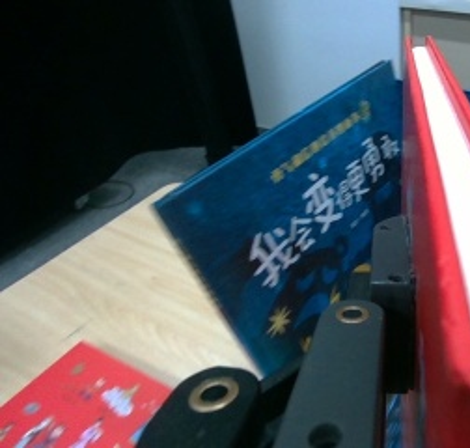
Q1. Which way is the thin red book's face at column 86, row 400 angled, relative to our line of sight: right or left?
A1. left

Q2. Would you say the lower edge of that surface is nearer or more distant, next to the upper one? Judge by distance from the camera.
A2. nearer

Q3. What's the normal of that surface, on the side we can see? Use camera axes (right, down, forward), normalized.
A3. x=-0.28, y=-0.78, z=-0.57

